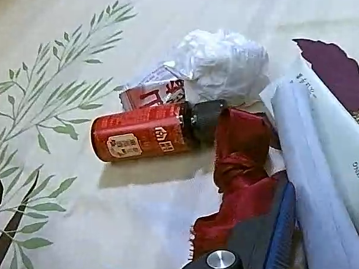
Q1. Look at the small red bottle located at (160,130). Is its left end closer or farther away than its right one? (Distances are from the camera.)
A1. farther away

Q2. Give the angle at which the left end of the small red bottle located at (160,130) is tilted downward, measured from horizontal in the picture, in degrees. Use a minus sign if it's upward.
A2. 11

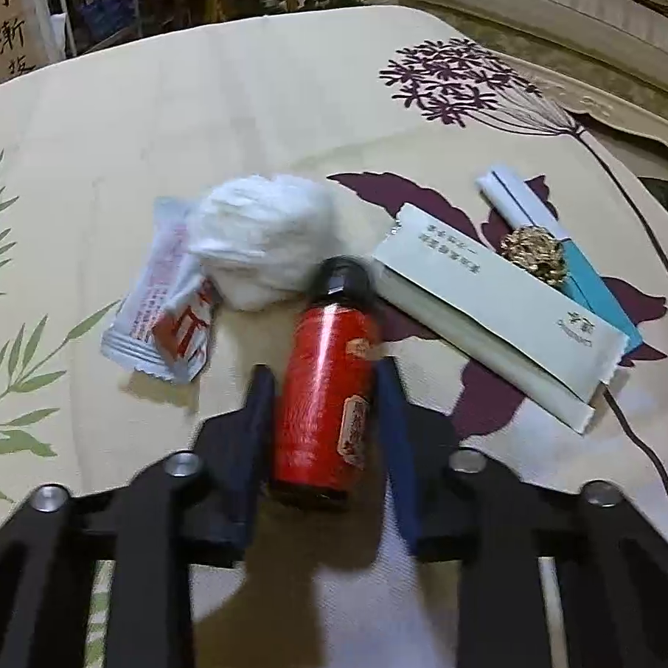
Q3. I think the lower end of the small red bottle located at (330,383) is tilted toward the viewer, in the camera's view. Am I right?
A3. yes

